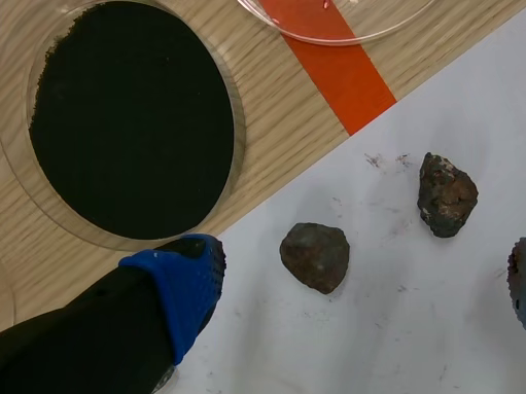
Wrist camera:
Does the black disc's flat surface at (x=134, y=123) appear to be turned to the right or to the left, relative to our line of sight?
Left.
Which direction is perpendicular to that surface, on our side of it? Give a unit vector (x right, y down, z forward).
(-0.29, 0.13, -0.95)
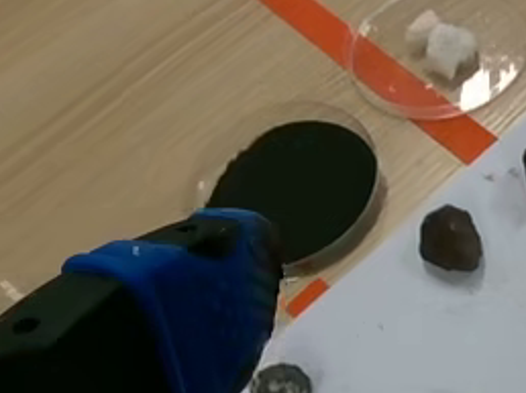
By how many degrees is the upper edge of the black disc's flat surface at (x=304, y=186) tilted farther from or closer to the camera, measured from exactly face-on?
Farther by 36°.
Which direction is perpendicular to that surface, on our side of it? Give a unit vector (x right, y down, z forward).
(-0.38, -0.55, -0.75)
